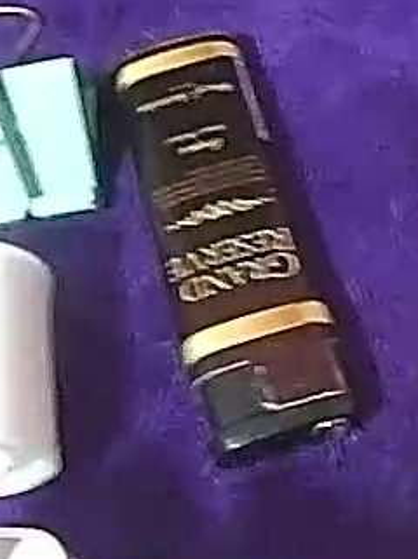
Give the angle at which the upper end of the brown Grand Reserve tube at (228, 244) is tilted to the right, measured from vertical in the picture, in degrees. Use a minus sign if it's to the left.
-15

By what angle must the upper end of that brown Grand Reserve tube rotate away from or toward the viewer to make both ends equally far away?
turn it 32° toward the viewer

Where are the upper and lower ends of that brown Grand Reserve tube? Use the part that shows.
(176, 40) and (284, 447)

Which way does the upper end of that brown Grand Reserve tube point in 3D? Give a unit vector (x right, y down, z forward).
x=-0.22, y=-0.84, z=0.49

